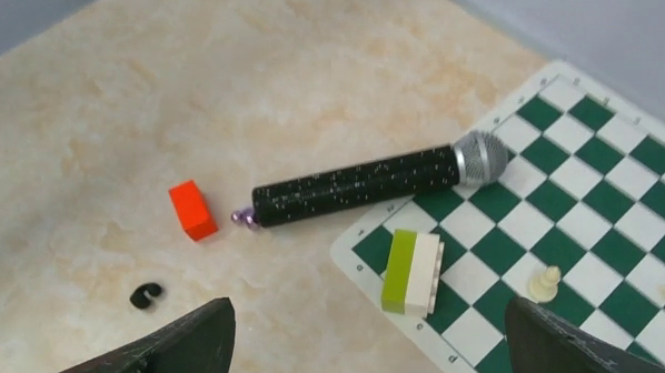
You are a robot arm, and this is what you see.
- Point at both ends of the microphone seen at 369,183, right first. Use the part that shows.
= 509,151 and 230,215
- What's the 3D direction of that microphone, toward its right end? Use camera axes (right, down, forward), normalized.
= x=0.97, y=-0.23, z=-0.08
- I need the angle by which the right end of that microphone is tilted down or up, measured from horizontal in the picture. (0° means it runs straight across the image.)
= up by 13°
